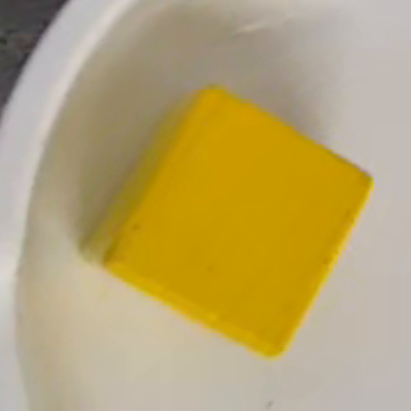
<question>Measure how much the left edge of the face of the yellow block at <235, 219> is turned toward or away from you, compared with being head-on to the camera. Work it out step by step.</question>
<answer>Normal (right, down, forward): x=0.14, y=0.09, z=-0.99
Result: 9 deg toward</answer>
